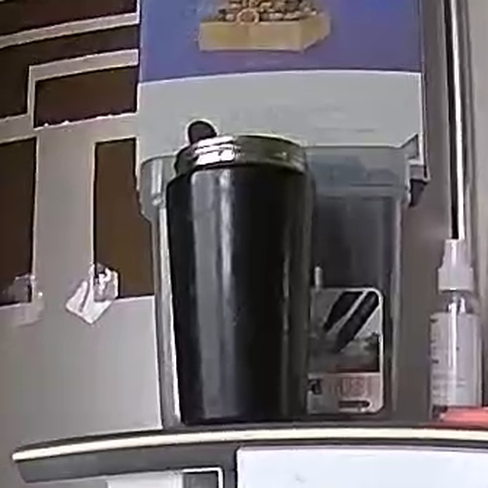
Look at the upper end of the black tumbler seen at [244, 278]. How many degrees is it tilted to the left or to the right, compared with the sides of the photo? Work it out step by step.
Ends: upper [246, 136]; lower [244, 422]
Result: 0°
